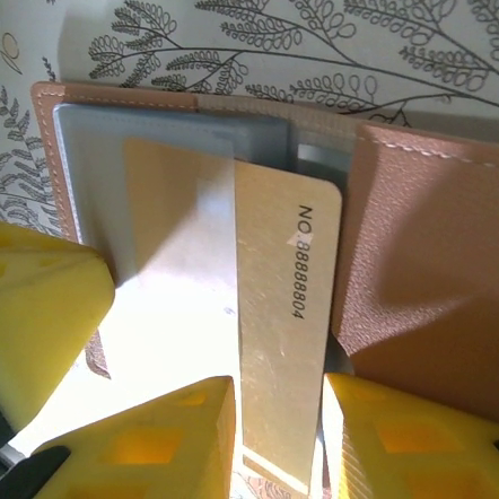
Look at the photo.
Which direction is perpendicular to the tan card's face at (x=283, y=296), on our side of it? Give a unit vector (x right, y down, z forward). (-0.53, 0.40, -0.74)
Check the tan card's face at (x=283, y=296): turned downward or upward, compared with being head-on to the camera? Down.
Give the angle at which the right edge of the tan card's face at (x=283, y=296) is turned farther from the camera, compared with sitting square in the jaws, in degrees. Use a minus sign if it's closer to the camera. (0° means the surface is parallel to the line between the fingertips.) -30
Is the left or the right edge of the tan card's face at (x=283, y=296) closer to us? Right.
